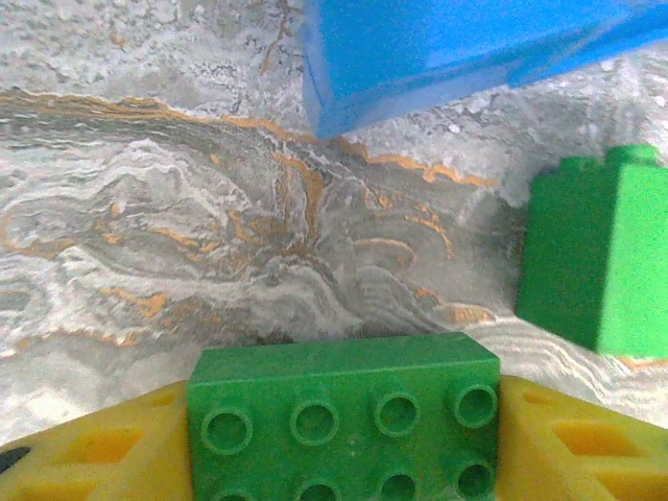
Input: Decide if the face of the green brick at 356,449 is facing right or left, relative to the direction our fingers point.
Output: right
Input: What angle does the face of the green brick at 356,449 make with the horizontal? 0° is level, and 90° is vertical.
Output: 4°
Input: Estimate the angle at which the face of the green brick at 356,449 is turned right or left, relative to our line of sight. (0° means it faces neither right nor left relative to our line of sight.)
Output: right by 10°
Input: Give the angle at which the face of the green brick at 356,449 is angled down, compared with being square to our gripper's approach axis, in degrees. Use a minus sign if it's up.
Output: -24
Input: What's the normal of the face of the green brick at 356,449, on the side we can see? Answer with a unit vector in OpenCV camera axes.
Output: [0.10, 0.02, -0.99]
